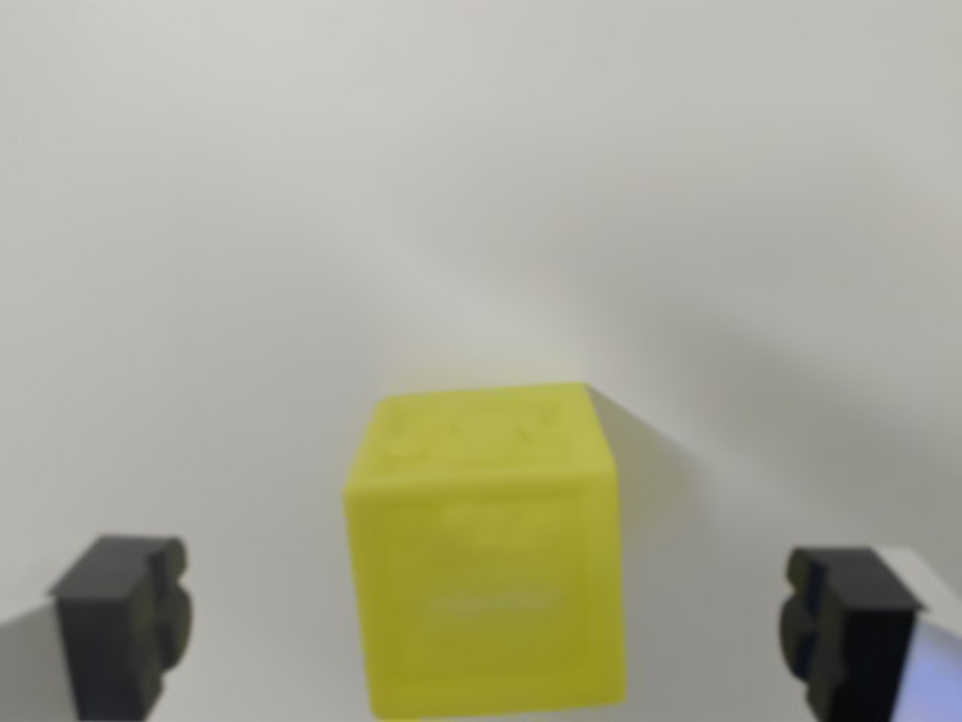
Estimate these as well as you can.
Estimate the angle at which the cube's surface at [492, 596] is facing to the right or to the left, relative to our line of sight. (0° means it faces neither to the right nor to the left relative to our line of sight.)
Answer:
To the right by 2°.
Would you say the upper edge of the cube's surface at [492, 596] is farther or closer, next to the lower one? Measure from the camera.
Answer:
Closer.
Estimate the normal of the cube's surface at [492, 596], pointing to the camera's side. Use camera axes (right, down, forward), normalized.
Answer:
x=0.01, y=0.29, z=-0.96
